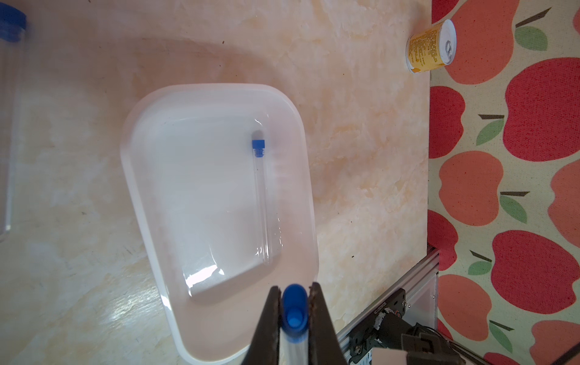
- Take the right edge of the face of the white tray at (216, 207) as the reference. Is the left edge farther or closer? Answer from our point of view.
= Closer
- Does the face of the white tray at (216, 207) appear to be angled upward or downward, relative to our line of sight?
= Down
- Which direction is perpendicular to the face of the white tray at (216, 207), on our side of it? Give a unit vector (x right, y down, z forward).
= x=0.55, y=0.13, z=-0.83
